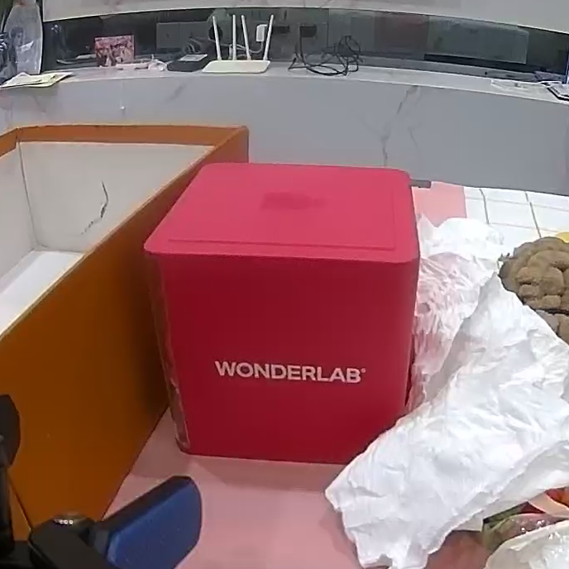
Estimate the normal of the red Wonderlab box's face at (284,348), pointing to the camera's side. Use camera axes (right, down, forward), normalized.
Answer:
(-0.12, 0.48, -0.87)
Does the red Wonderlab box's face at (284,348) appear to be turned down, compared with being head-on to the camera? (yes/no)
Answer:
yes
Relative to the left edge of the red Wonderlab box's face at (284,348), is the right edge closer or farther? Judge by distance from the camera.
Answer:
closer
